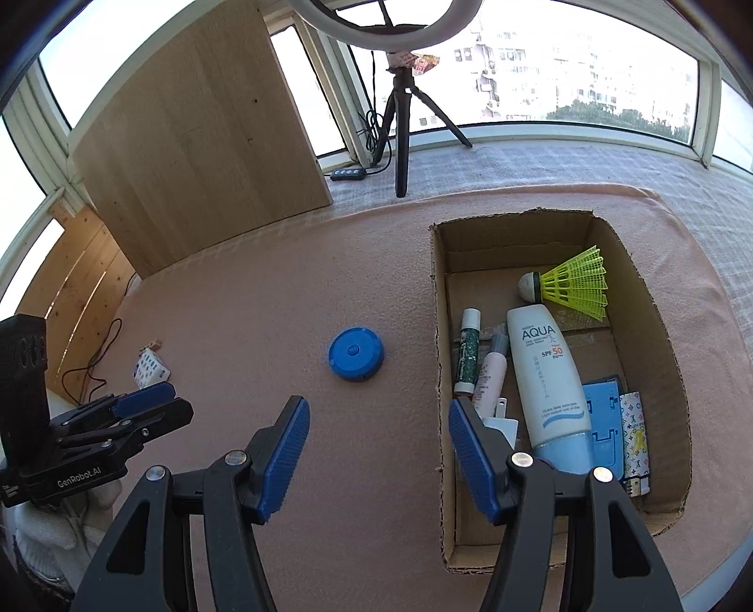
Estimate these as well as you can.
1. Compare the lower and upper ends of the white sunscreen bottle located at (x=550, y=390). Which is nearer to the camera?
The lower end
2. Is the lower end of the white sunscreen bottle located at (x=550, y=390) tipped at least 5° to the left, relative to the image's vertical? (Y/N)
N
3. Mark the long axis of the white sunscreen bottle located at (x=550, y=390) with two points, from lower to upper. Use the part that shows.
(x=569, y=478) and (x=521, y=305)
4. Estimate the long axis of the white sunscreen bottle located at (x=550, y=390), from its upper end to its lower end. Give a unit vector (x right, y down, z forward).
[-0.02, 0.73, -0.68]
